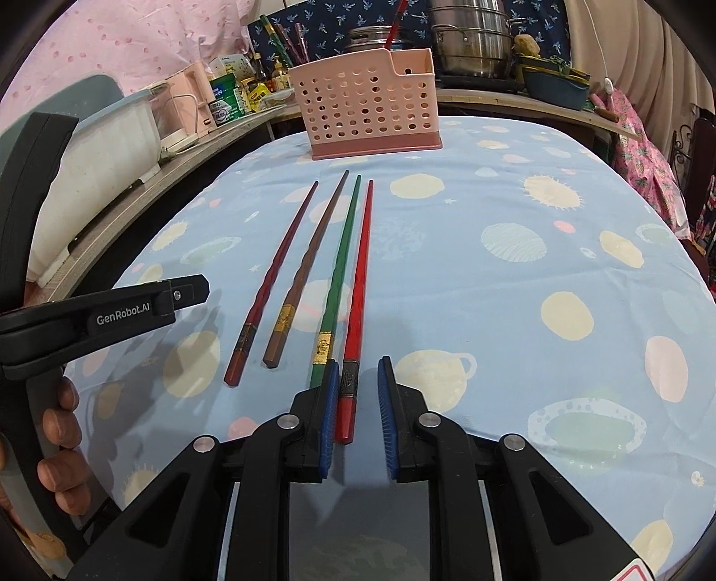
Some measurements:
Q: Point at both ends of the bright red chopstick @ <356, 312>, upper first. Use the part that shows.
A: <371, 180> and <342, 444>
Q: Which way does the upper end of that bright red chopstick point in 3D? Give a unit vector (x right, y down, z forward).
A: [0.08, -0.72, 0.69]
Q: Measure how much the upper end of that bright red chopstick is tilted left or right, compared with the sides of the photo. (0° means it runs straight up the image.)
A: 6° right
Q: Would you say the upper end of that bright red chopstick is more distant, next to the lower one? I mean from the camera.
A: Yes
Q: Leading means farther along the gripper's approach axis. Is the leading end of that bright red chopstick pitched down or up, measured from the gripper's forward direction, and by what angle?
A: 33° up
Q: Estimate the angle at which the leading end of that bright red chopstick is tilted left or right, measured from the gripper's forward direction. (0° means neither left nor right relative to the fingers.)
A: 5° right
